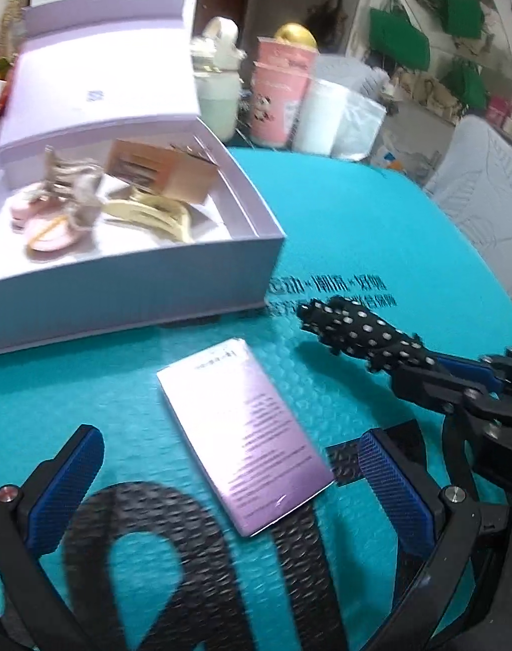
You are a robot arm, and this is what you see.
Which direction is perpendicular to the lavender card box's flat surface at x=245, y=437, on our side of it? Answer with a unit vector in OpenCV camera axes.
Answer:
[0.18, -0.59, -0.78]
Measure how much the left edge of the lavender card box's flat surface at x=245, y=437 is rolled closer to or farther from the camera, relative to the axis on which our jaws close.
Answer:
closer by 5 degrees
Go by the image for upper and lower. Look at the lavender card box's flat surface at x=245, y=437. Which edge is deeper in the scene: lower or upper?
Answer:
upper
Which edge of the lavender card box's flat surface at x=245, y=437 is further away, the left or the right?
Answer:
right
